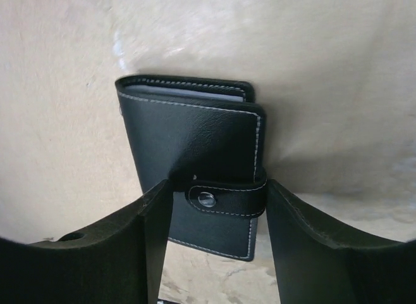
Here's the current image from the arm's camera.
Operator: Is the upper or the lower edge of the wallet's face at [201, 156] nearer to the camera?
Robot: The upper edge.
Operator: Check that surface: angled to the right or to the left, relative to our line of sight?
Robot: To the left.
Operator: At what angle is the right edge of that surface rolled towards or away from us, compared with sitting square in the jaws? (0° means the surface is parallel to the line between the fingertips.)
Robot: Towards us by 18 degrees.
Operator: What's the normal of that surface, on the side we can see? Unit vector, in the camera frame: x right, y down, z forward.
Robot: (-0.35, 0.49, -0.80)
